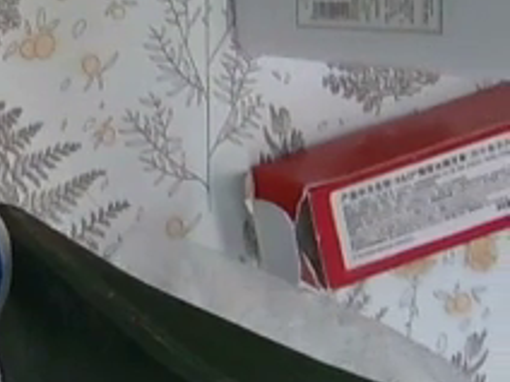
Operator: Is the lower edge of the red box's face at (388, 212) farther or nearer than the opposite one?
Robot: Farther.
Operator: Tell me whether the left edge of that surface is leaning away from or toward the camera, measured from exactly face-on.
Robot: Toward.
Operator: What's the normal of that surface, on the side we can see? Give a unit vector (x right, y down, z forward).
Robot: (0.55, 0.17, -0.82)
